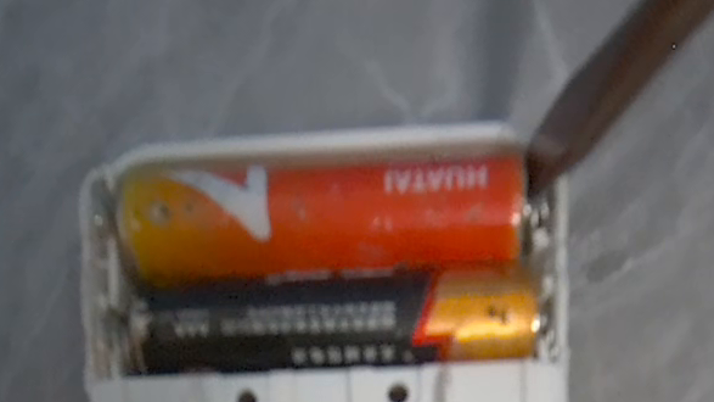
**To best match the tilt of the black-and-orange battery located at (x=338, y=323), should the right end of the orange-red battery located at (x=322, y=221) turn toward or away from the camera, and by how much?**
turn it toward the camera by 1°

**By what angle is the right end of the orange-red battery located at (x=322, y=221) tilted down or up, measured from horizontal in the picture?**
up by 3°

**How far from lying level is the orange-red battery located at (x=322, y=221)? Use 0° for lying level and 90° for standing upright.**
12°

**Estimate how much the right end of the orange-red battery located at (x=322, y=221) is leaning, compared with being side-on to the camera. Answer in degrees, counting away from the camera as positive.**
-4

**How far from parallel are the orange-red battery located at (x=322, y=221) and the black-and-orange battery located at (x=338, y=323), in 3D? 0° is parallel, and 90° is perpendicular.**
1°

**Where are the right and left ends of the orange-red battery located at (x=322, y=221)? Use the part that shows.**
(x=524, y=209) and (x=120, y=234)

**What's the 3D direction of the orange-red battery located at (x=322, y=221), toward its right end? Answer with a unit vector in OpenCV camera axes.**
(1.00, -0.05, -0.03)

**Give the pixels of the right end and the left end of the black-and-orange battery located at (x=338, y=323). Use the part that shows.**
(x=542, y=312) and (x=134, y=334)

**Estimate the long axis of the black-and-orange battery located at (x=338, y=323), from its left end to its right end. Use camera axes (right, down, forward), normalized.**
(1.00, -0.05, -0.06)

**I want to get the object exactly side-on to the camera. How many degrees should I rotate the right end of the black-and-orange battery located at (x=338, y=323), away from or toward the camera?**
turn it away from the camera by 5°

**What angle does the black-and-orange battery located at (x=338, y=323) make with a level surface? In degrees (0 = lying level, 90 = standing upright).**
11°

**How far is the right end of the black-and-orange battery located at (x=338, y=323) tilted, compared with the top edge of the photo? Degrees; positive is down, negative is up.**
-3

